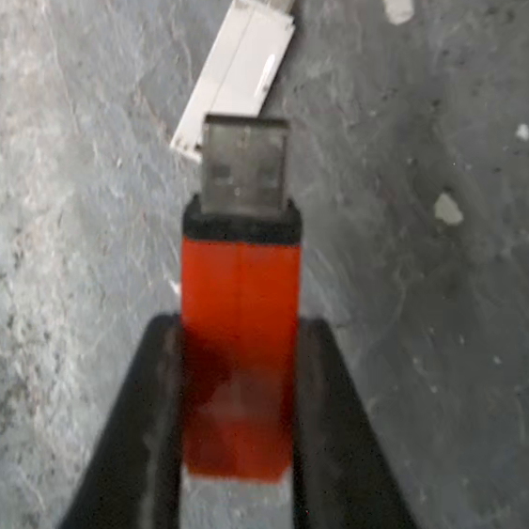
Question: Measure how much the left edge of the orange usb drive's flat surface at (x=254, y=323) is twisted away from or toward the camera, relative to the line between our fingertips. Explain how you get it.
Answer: Normal (right, down, forward): [0.00, 0.43, -0.90]
Line between the fingertips: [1.00, 0.00, 0.03]
Result: 1° away from the camera

